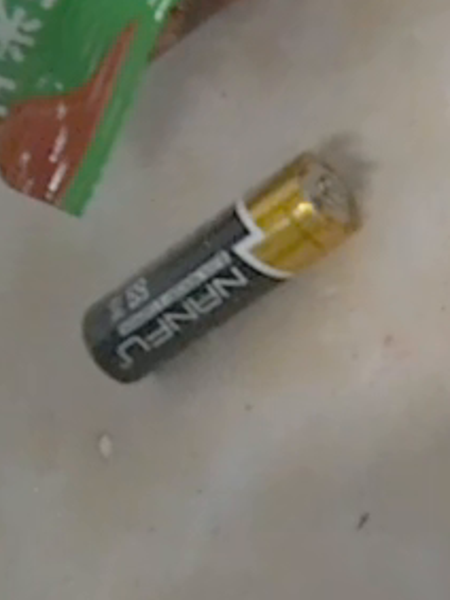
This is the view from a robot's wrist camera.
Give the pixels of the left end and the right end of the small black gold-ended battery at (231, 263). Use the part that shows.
(92, 358) and (365, 172)
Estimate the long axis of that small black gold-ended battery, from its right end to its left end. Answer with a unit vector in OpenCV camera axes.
x=-0.73, y=0.47, z=0.50
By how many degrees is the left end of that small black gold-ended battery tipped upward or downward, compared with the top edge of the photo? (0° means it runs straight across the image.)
34 degrees down
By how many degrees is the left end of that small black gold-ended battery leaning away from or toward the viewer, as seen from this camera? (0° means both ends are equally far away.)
30 degrees away
